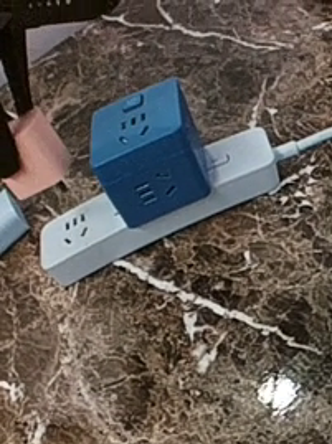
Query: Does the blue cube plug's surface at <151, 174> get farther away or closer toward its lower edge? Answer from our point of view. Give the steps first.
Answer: Normal (right, down, forward): (0.11, 0.70, -0.71)
Result: farther away
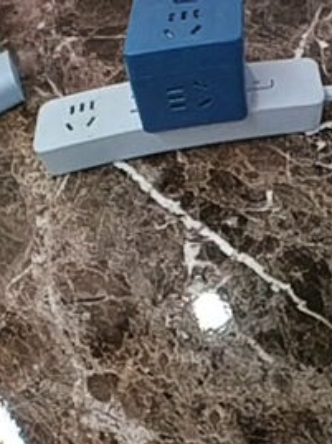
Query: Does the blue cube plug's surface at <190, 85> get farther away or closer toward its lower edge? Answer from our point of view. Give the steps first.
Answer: Normal (right, down, forward): (0.01, 0.83, -0.56)
Result: farther away
